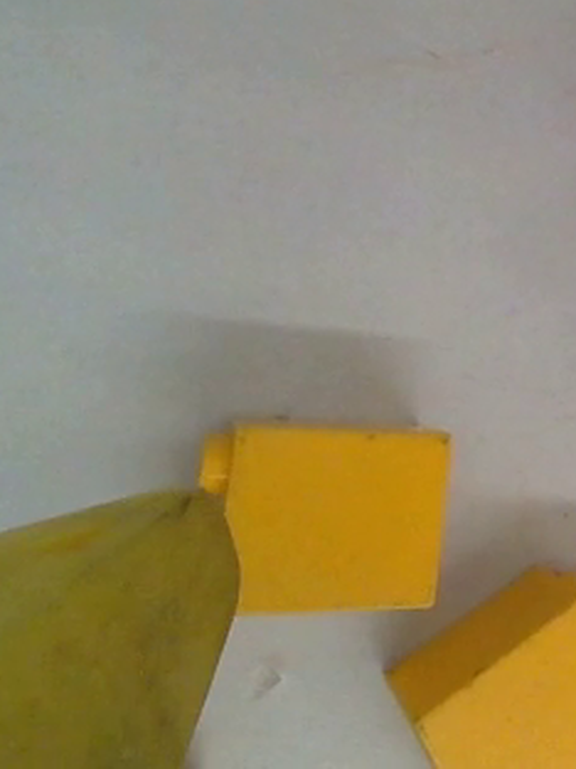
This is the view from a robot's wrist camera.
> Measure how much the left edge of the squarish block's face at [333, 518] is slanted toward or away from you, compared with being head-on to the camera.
toward by 8 degrees
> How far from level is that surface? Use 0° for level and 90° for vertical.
1 degree
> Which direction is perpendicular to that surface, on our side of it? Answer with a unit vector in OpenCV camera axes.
x=0.10, y=0.04, z=-0.99
